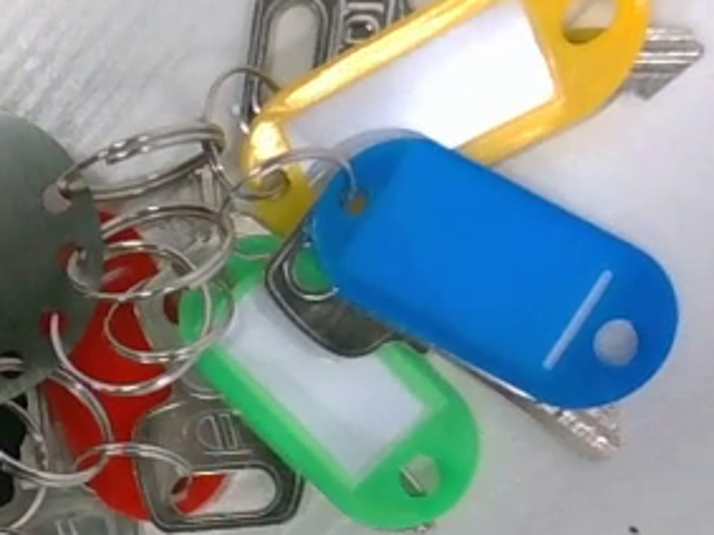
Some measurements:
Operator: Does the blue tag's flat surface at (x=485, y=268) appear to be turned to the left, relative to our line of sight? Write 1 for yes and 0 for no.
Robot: 0
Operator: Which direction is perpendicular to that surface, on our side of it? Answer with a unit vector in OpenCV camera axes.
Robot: (0.17, -0.05, -0.98)
